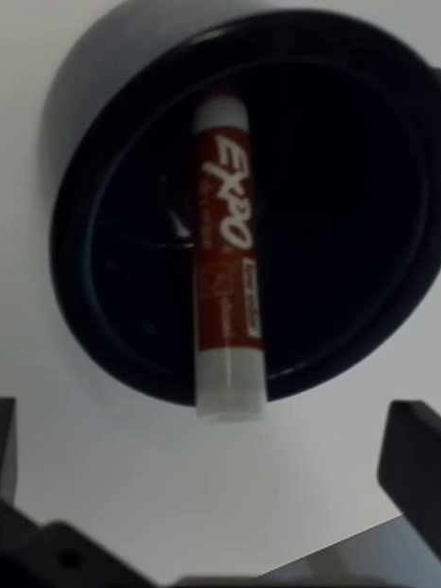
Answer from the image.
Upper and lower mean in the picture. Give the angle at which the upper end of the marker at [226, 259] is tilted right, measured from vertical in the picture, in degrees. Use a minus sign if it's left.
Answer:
-3
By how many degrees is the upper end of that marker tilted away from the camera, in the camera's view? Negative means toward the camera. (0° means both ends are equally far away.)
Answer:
20
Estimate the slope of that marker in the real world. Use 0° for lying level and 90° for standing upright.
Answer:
46°
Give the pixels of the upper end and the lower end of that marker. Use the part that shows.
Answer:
[217, 90] and [234, 420]
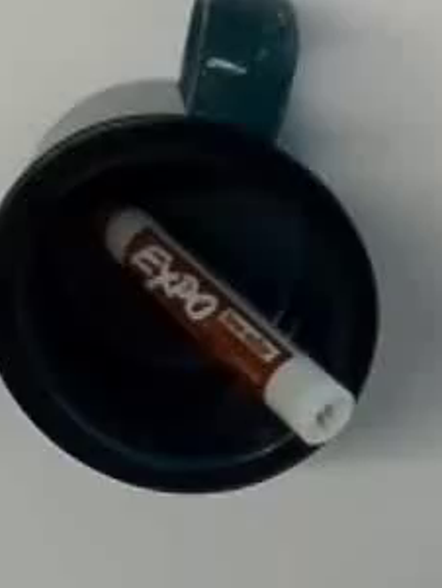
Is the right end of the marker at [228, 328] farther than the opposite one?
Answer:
nope
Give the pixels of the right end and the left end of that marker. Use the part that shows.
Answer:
[341, 429] and [108, 220]
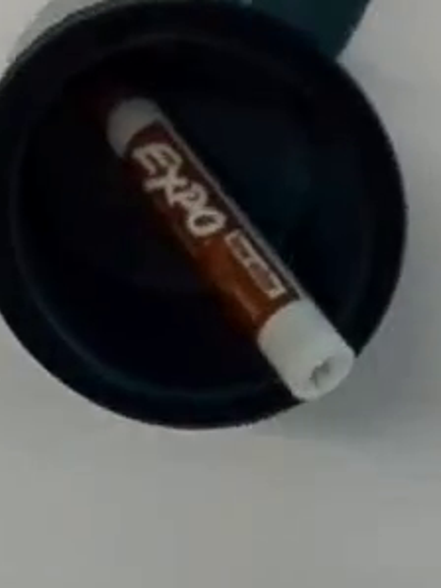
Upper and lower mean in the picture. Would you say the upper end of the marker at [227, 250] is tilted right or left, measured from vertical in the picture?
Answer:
left
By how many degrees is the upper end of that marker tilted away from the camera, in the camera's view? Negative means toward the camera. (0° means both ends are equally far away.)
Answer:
29
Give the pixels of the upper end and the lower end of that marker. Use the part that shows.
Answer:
[113, 102] and [332, 388]
